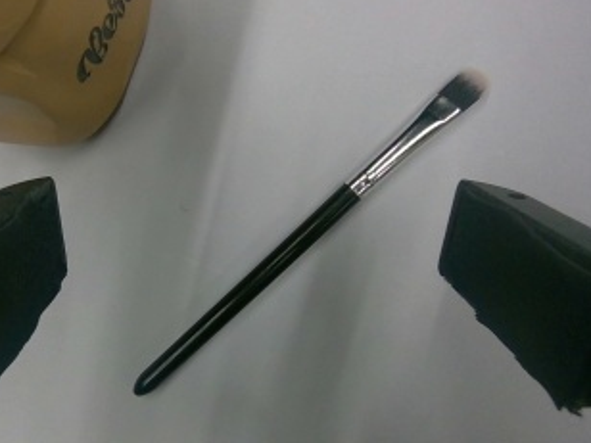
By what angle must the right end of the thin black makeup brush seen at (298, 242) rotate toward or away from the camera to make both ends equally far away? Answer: Turn it 4 degrees away from the camera
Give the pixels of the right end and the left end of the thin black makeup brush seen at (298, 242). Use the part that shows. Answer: (476, 78) and (134, 393)
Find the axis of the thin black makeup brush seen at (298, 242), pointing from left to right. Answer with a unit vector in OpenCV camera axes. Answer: x=0.73, y=-0.69, z=-0.03
